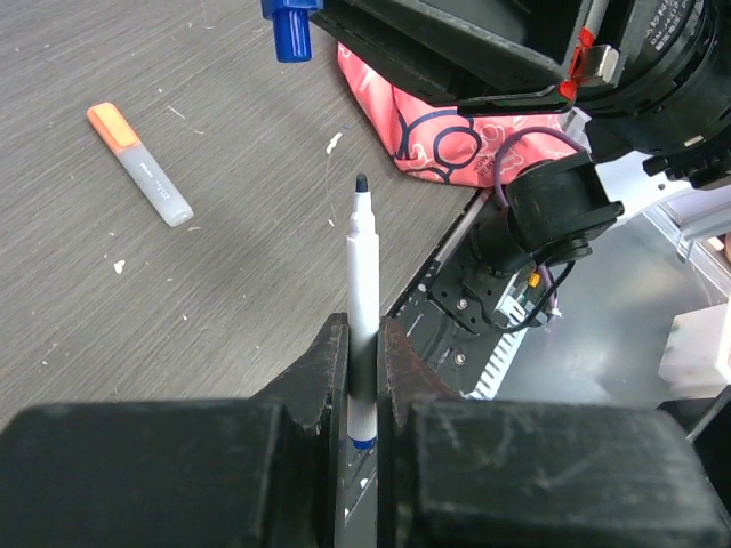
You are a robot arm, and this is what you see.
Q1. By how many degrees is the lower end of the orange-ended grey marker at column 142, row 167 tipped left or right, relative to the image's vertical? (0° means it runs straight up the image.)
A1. Right by 37°

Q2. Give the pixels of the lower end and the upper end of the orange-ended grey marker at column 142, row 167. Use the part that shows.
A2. column 183, row 222 and column 95, row 104

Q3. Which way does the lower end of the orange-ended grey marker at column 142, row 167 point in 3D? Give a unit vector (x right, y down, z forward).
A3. [0.59, 0.80, 0.04]

